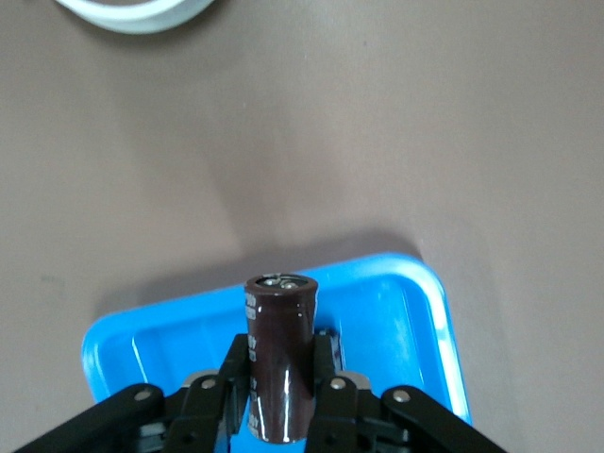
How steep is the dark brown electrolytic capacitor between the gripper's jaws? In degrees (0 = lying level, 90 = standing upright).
4 degrees
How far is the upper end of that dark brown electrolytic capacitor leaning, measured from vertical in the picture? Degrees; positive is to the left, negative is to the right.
0
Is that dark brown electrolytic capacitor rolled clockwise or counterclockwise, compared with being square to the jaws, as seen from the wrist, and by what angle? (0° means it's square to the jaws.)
1 degree CW
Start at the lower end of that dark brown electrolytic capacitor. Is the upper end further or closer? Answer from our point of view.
closer
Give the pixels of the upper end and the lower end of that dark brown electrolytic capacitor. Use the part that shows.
280,274 and 280,443
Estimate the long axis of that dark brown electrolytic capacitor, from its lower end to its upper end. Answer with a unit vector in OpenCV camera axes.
x=0.01, y=-1.00, z=-0.09
